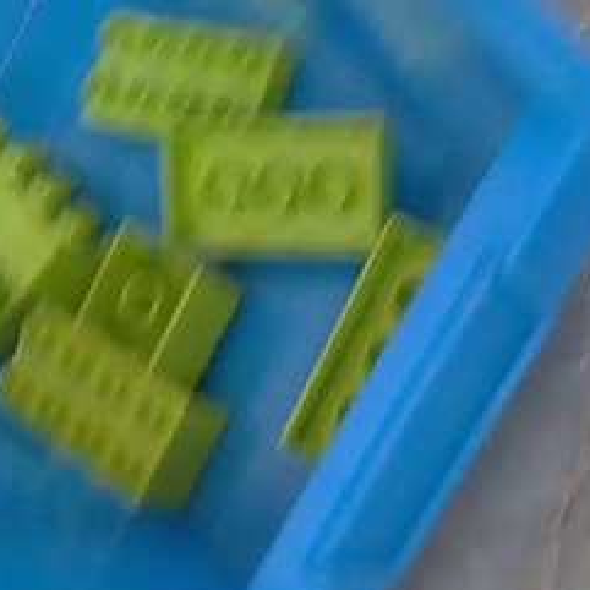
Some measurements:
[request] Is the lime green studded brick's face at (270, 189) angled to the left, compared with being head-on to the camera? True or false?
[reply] True.
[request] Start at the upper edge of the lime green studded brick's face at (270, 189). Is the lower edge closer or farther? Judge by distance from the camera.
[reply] Closer.
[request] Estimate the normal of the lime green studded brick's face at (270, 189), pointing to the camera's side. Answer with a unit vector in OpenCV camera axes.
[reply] [-0.55, -0.26, -0.79]
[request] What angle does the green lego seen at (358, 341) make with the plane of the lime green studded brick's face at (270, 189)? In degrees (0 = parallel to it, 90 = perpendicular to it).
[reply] 2 degrees.
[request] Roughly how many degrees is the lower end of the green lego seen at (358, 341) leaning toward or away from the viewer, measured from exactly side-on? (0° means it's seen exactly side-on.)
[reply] 0 degrees.
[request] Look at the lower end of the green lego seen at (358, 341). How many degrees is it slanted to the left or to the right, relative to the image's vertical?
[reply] Left by 27 degrees.
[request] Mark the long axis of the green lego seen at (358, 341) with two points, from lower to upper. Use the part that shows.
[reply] (299, 455) and (419, 223)
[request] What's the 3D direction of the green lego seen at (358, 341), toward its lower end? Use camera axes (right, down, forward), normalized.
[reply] [-0.47, 0.88, -0.01]
